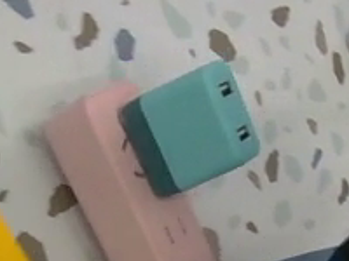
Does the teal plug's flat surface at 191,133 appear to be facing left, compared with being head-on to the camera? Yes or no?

Yes

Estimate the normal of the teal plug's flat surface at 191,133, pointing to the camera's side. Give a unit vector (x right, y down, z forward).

[-0.31, 0.11, -0.95]

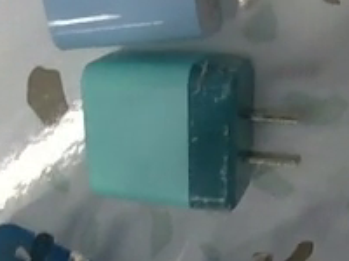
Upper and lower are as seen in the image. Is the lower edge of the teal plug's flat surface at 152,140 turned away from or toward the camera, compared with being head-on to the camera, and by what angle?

Away from the camera by 17 degrees

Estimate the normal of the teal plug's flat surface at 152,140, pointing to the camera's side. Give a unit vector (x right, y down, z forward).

[-0.32, 0.27, -0.91]

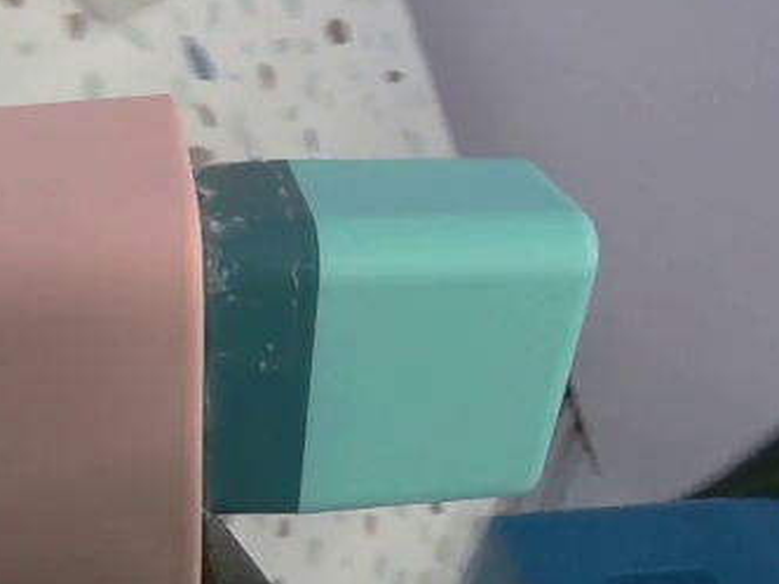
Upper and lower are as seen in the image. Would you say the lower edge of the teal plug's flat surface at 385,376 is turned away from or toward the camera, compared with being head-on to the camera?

Away from the camera

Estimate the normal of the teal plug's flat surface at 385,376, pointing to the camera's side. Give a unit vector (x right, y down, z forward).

[0.25, 0.46, -0.85]

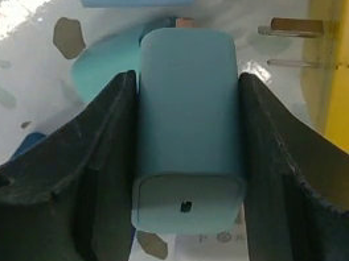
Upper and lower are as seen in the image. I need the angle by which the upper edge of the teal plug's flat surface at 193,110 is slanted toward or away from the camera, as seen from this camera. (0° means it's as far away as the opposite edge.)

Away from the camera by 31 degrees

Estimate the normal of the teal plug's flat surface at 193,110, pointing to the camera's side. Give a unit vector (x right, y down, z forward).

[0.05, -0.49, -0.87]

